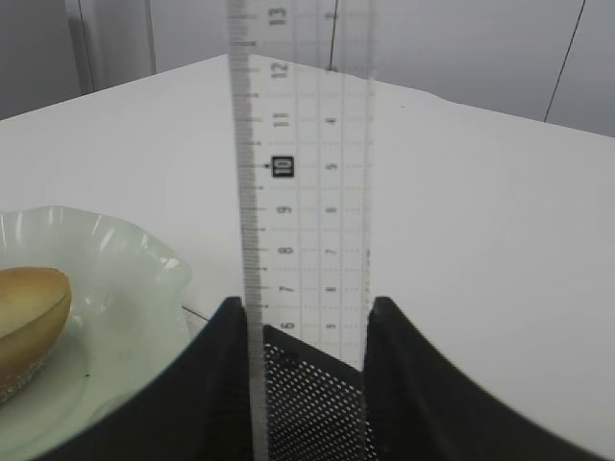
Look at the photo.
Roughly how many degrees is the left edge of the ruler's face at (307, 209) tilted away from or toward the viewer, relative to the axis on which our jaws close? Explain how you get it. Normal (right, down, forward): [-0.03, 0.30, -0.95]
Line between the fingertips: [1.00, -0.01, 0.02]
Result: Away by 3 deg.
